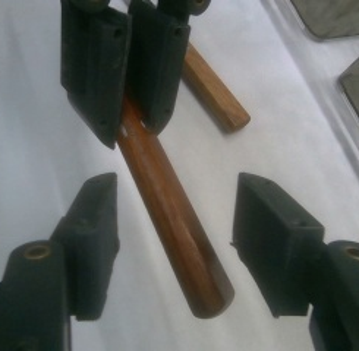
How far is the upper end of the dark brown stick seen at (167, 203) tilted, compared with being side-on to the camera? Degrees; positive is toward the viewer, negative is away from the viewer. -19
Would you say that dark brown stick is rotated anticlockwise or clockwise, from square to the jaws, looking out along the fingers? anticlockwise
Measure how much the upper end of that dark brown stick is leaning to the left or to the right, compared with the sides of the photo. left by 26 deg
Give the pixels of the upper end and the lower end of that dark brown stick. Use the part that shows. (117, 102) and (221, 312)
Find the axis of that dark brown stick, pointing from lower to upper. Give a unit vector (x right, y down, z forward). [-0.44, -0.83, 0.35]
